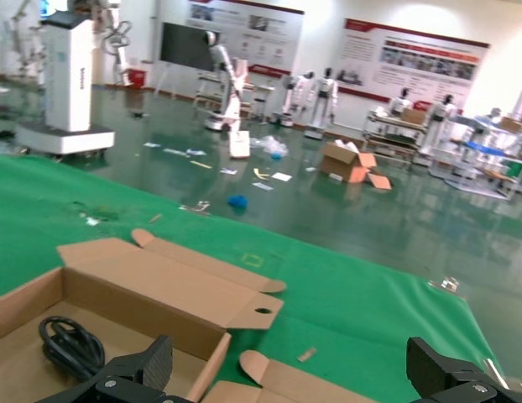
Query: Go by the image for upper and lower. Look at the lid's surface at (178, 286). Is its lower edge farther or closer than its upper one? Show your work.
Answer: Normal (right, down, forward): (0.28, -0.96, -0.05)
Result: Closer
